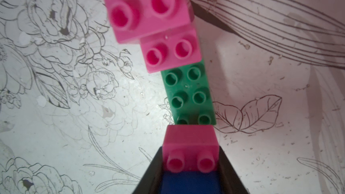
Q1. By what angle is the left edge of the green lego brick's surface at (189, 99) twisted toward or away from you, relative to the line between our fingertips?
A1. away by 5 degrees

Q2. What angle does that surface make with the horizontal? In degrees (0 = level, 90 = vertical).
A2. 2 degrees

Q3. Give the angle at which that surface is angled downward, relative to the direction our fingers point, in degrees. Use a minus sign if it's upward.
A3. -15

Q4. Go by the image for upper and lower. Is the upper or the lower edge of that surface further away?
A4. lower

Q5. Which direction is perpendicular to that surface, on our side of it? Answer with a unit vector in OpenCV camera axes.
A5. (-0.21, 0.32, -0.92)

